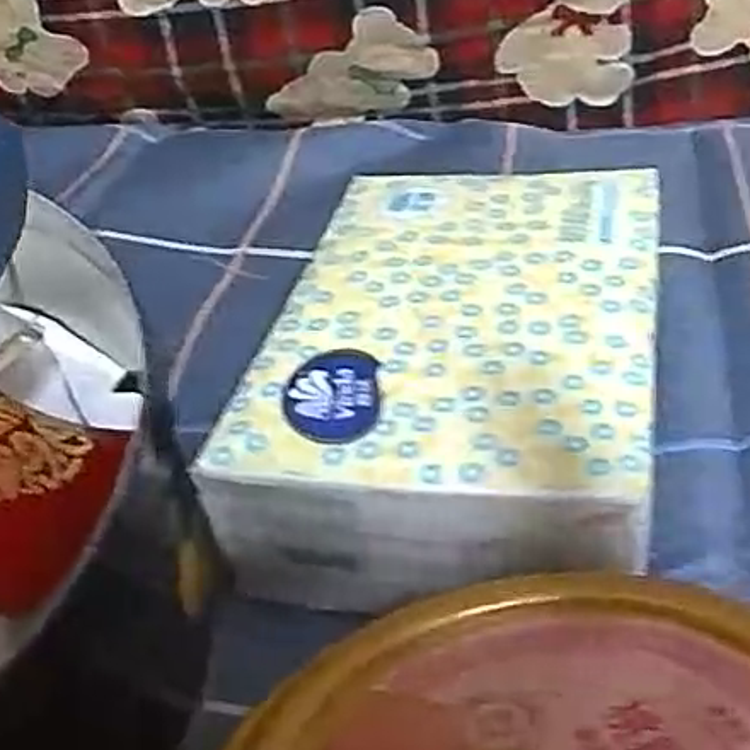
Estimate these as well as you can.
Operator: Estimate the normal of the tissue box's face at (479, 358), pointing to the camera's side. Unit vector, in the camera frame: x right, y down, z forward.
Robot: [-0.13, -0.74, -0.66]
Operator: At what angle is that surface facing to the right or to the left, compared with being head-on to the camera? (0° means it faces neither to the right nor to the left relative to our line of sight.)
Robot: 7° to the left
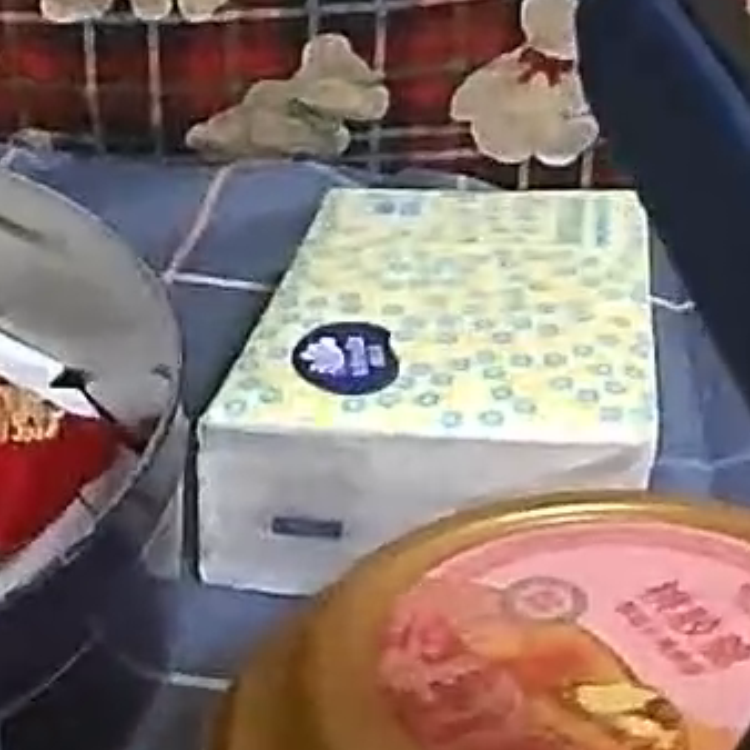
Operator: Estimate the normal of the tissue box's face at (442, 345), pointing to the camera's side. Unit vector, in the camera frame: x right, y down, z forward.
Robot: [0.03, -0.84, -0.53]
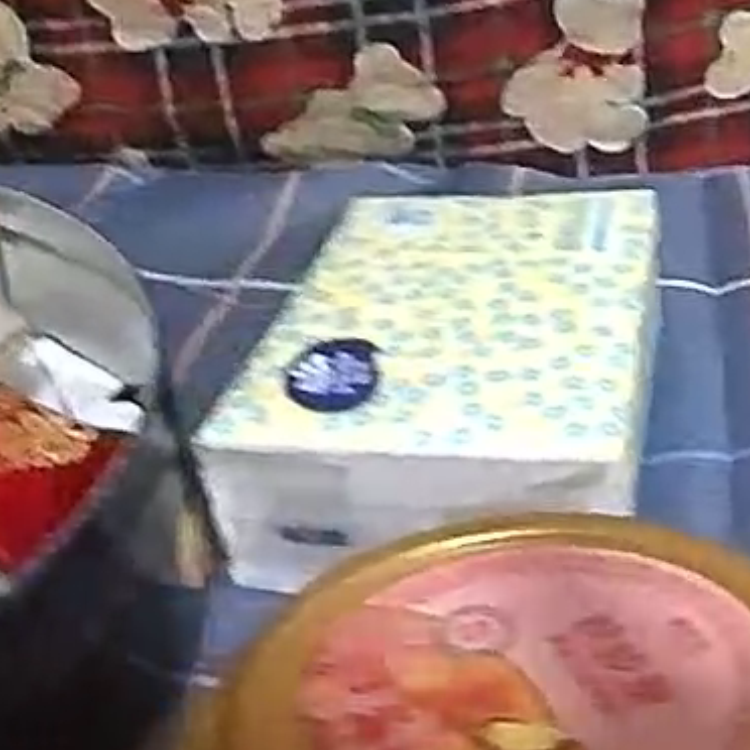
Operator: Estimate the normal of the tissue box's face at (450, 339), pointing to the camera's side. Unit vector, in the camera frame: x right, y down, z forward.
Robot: [-0.11, -0.81, -0.57]
